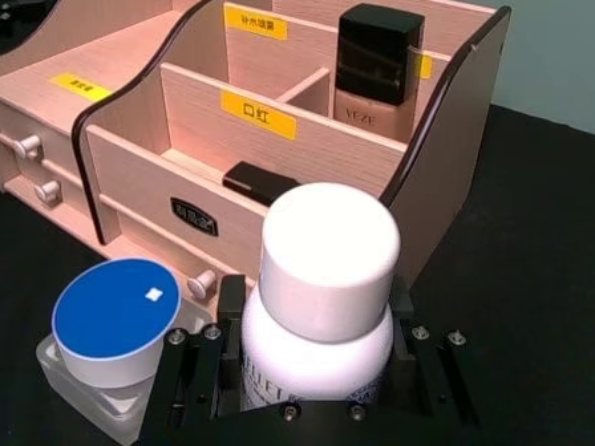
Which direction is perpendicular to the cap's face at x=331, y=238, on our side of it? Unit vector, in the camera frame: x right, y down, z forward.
x=0.04, y=-0.70, z=-0.72

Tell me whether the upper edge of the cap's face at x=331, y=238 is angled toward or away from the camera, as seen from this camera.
away from the camera

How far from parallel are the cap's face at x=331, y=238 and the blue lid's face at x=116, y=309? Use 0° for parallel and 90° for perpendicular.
5 degrees

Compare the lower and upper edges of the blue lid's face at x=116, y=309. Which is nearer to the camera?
the lower edge

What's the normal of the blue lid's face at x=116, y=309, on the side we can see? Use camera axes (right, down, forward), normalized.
x=-0.03, y=-0.74, z=-0.67

